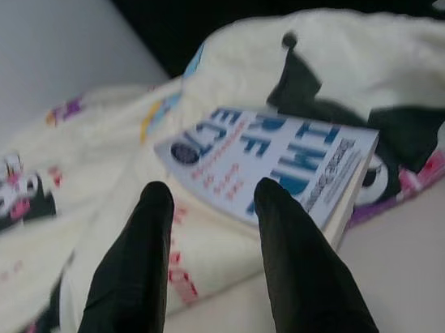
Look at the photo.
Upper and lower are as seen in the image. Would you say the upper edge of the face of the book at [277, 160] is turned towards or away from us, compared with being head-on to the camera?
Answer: away from us
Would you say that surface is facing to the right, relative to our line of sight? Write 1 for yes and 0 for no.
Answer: 0
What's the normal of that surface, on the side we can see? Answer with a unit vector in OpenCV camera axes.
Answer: (-0.27, -0.65, -0.71)
